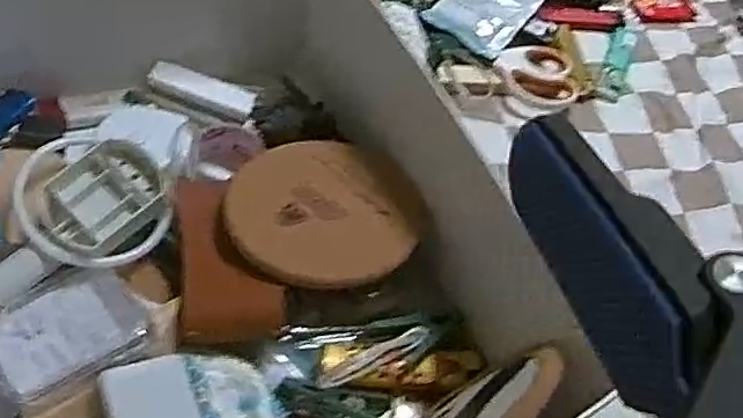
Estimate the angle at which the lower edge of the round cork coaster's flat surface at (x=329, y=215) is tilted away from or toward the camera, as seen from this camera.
toward by 41 degrees
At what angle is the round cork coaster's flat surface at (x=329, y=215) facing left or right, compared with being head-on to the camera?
right by 10 degrees
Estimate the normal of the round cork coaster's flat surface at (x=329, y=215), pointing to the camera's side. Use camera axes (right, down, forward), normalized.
(0.17, -0.66, -0.73)
